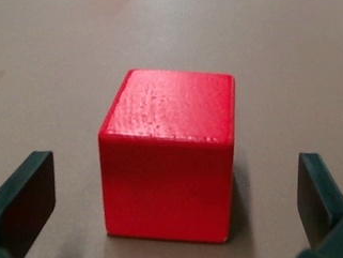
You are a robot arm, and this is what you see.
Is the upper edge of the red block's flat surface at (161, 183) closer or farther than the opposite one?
Closer
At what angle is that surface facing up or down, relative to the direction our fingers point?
13 degrees down
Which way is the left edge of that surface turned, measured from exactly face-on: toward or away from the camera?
Away from the camera
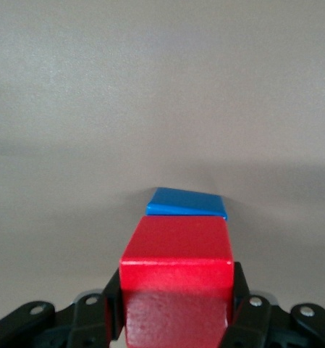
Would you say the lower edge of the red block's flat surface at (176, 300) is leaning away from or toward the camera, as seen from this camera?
Away from the camera
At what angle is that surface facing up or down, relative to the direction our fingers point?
4 degrees down
